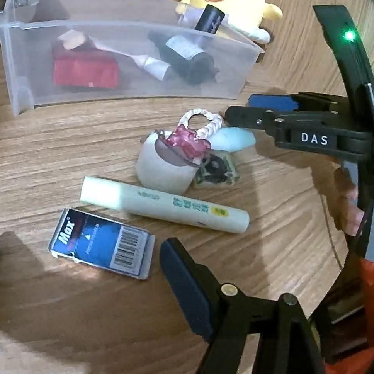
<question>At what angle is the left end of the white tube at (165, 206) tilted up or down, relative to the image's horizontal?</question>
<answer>12° up.</answer>
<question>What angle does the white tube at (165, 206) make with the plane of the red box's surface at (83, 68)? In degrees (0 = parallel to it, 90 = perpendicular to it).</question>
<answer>28°.</answer>
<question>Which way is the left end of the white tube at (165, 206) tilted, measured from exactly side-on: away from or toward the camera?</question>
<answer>Toward the camera.</answer>
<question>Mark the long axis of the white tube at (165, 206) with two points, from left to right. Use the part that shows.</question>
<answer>(81, 188) and (248, 223)</answer>
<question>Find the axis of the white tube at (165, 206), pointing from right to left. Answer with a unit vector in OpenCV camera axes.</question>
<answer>x=-0.93, y=-0.21, z=-0.32</answer>
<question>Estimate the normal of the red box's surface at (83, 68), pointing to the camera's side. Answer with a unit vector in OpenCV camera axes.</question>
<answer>x=0.42, y=0.85, z=-0.31</answer>
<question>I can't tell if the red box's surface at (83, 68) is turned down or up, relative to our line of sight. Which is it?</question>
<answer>Down.</answer>
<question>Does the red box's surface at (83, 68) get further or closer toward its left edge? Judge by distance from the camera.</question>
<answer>Closer.</answer>
